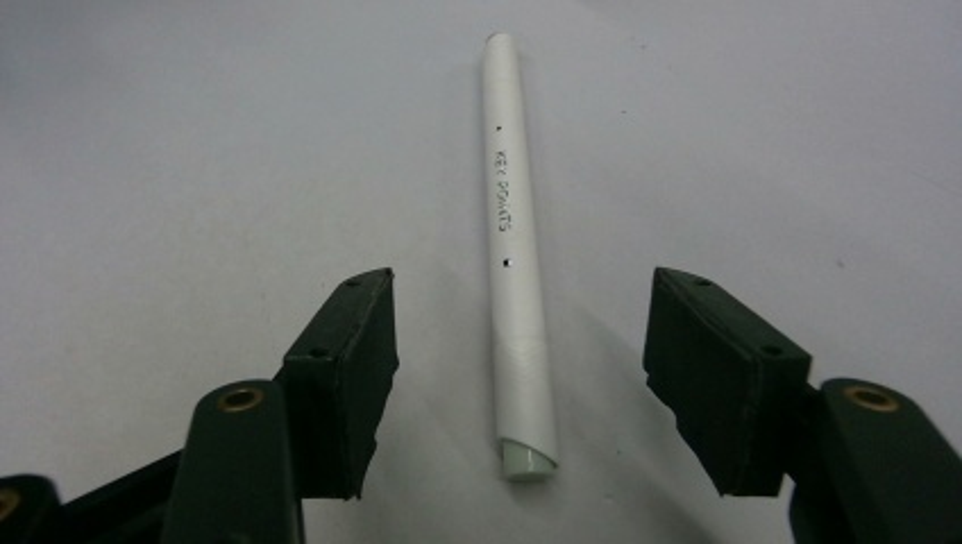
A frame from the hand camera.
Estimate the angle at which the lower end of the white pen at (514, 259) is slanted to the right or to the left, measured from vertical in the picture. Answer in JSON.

{"direction": "right", "degrees": 4}

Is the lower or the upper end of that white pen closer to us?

Lower.

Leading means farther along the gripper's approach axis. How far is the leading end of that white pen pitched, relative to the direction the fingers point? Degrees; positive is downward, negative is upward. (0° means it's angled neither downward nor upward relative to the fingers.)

-39

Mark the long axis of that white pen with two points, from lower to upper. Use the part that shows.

(529, 479) and (497, 34)

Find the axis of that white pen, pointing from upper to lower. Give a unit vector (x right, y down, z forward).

x=0.02, y=0.84, z=-0.54

